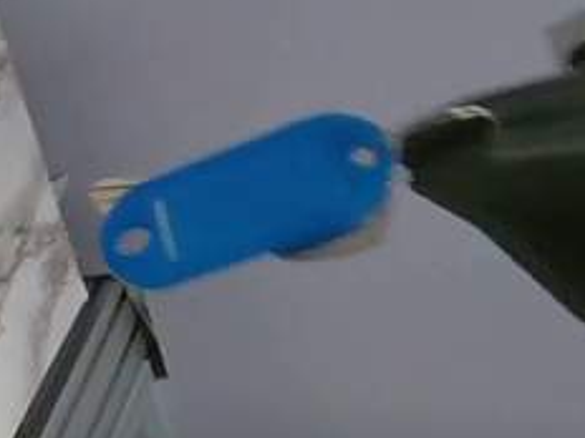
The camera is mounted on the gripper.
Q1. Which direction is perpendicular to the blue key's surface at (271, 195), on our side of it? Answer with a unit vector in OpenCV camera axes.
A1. [0.07, -0.20, -0.98]

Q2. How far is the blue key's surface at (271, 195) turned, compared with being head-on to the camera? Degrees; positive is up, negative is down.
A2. 13

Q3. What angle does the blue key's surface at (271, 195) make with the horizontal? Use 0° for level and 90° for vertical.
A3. 74°

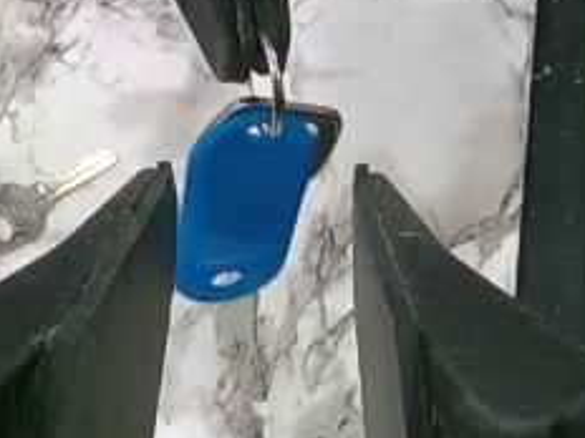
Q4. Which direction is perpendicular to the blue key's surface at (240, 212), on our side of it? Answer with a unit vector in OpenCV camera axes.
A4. [0.07, 0.60, -0.80]

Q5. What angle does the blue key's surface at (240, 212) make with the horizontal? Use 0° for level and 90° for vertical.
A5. 69°

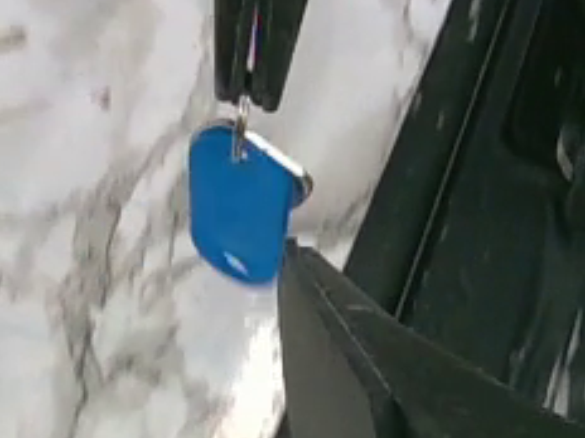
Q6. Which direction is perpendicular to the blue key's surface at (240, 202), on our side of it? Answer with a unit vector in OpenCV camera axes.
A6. [-0.21, 0.63, -0.75]

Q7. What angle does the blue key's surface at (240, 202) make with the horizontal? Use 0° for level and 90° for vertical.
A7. 69°

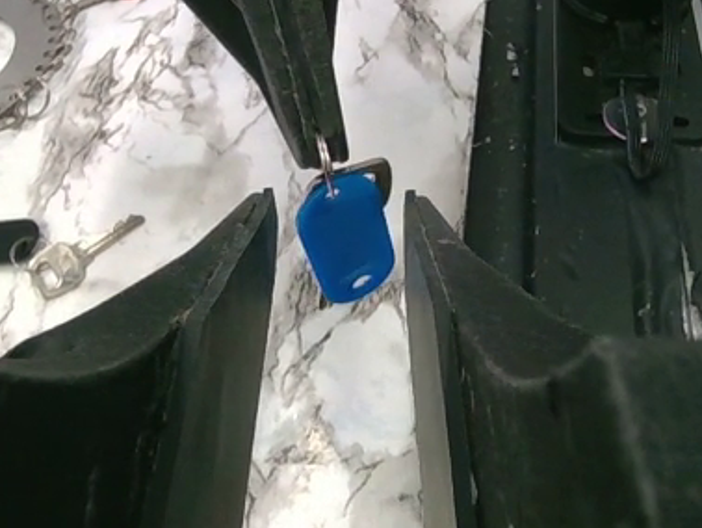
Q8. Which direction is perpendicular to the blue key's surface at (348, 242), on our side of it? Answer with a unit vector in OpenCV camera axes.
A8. [0.16, 0.58, -0.80]

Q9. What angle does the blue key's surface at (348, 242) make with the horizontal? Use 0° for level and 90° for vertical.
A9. 68°

